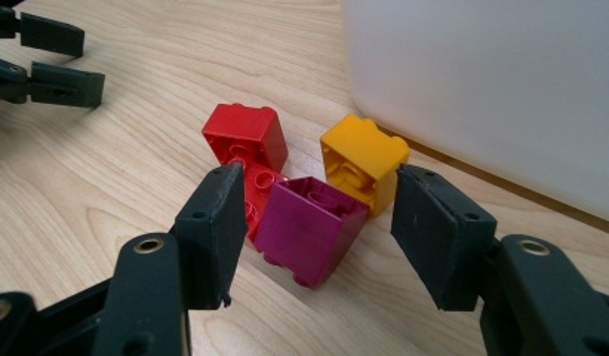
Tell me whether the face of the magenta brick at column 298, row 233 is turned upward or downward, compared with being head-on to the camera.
Downward
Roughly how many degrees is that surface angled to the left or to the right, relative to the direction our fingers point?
30° to the left
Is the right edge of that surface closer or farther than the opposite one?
Closer
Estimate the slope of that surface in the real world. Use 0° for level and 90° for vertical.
43°
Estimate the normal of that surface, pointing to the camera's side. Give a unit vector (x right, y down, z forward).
(-0.46, 0.11, -0.88)
